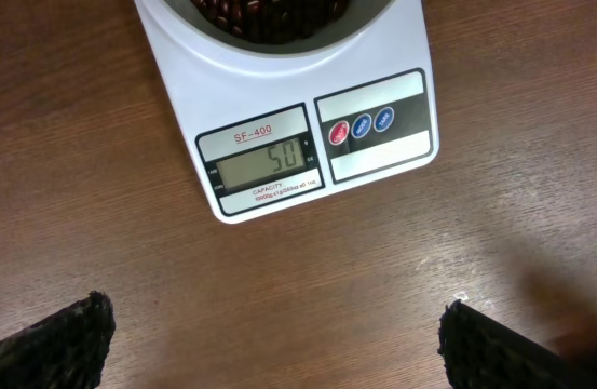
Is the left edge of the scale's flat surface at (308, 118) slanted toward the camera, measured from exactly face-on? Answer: Yes.
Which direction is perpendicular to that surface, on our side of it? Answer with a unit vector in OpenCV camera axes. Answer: x=0.15, y=0.33, z=-0.93
